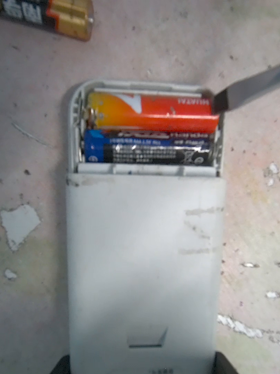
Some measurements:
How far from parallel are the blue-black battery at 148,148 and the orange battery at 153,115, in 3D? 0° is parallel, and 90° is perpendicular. 1°
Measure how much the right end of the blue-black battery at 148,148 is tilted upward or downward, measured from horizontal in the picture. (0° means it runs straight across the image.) 1° downward
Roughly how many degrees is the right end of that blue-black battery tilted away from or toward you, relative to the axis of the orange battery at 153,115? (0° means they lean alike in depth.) 1° away from me
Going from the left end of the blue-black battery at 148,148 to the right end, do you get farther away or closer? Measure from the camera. farther away
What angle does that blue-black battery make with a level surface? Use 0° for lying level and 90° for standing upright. 3°
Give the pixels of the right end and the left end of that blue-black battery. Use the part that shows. 214,149 and 82,146
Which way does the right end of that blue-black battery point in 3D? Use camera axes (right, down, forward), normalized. x=0.99, y=0.00, z=0.11
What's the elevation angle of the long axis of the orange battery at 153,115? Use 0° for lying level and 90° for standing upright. 2°
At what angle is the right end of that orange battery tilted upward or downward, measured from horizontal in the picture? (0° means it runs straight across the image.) 1° downward
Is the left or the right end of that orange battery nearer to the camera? the left end
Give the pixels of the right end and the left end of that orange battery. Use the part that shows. 219,116 and 87,113
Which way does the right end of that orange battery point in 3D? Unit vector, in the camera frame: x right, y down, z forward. x=1.00, y=0.00, z=0.09
